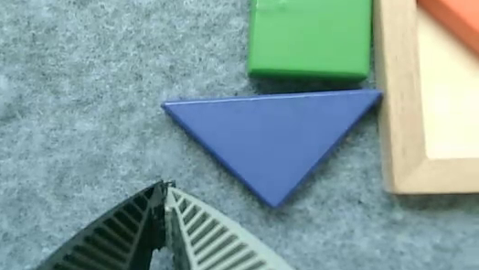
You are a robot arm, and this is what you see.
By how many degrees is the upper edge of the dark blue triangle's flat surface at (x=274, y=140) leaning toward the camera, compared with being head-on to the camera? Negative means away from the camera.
-2

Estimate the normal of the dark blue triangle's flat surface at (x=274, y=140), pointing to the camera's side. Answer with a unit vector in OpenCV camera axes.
(0.04, -0.05, -1.00)

